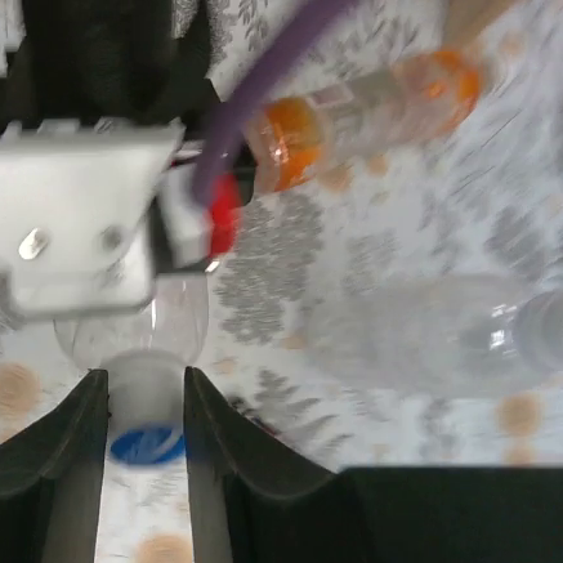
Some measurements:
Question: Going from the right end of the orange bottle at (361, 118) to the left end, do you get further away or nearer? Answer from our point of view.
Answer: Nearer.

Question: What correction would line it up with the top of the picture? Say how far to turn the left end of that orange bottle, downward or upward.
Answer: Turn it upward by 20 degrees.

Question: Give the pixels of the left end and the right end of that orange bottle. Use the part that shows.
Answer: (248, 159) and (500, 68)

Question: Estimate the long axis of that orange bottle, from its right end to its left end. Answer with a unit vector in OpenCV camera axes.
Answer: (-0.86, 0.35, -0.37)

